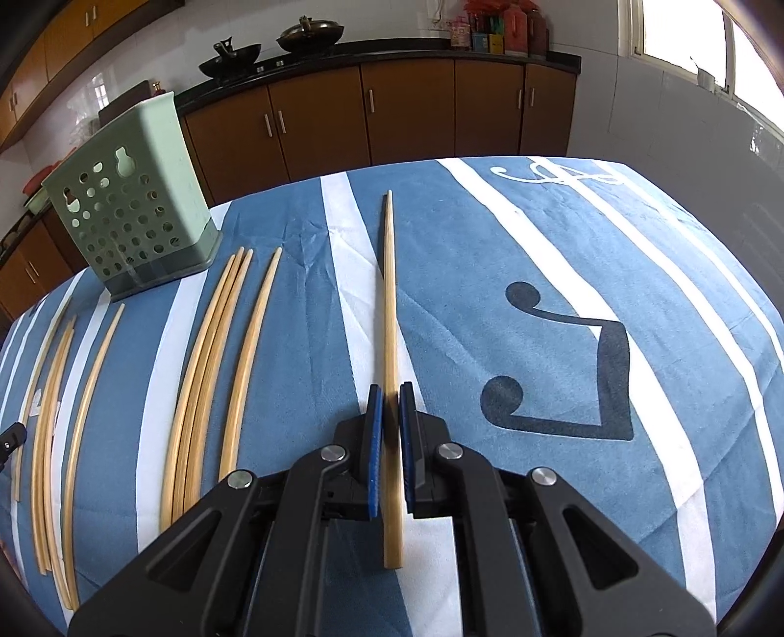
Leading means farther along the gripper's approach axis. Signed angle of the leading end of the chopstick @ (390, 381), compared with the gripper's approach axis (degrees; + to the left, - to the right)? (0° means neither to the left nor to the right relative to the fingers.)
1

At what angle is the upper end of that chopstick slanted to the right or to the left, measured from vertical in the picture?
1 degree to the left.

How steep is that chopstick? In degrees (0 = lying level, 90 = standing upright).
1 degree.

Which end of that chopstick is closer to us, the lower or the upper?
The lower end.

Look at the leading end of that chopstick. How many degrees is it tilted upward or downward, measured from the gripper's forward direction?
36 degrees upward.

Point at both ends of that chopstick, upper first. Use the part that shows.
(389, 190) and (393, 568)

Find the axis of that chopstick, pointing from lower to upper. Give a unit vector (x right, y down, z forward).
(-0.01, -0.77, 0.64)

